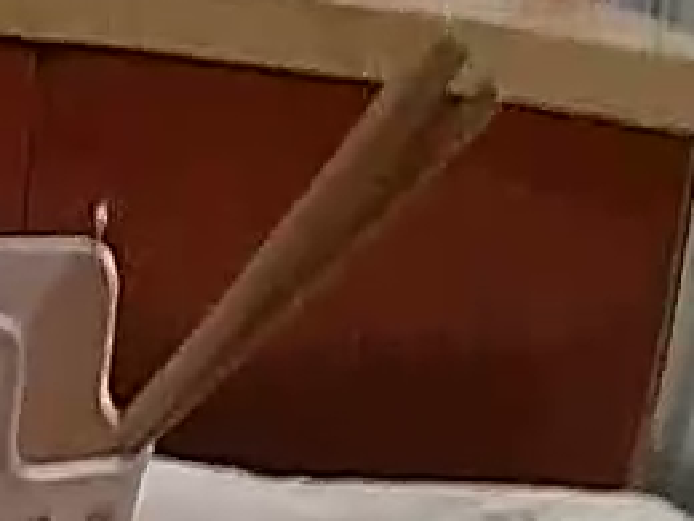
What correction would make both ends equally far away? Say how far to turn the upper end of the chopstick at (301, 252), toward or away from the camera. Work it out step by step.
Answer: Ends: upper (472, 50); lower (118, 447)
Axis, lower to upper (right, down, forward): x=0.67, y=-0.68, z=-0.30
Result: Turn it 19 degrees away from the camera.
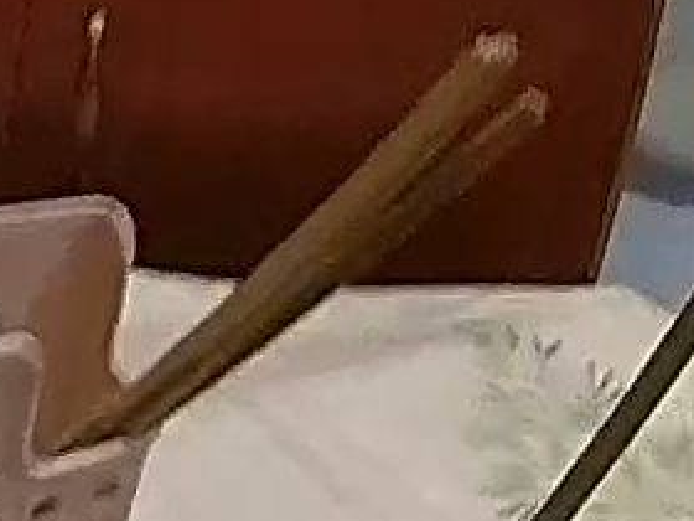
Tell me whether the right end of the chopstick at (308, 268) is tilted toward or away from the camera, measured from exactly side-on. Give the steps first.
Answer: Ends: right (529, 58); left (70, 463)
Axis, left to right (right, down, forward): x=0.72, y=-0.60, z=-0.36
Result: Toward.
